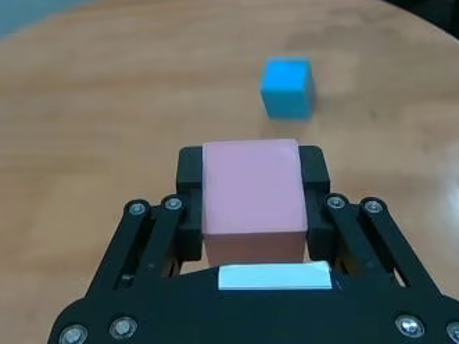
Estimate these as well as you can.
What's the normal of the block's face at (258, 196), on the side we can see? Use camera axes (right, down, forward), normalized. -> x=-0.09, y=-0.63, z=-0.77
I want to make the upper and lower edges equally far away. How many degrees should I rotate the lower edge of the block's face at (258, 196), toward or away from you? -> turn it away from me by 37 deg
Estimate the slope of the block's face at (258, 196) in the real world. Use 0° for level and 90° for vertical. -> 9 deg
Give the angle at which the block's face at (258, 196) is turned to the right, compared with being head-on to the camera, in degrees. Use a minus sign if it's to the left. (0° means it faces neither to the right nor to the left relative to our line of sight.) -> -4
